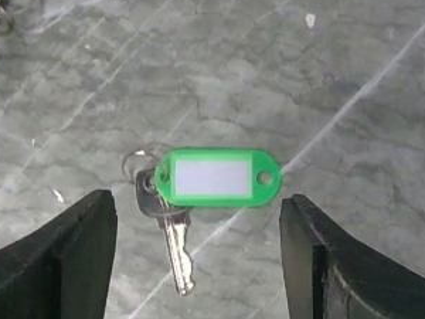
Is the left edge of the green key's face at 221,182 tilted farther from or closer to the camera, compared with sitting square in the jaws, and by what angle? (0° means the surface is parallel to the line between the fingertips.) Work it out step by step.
Normal (right, down, forward): x=-0.08, y=0.02, z=-1.00
Line between the fingertips: x=1.00, y=0.01, z=-0.01
Result: Farther from the camera by 4°

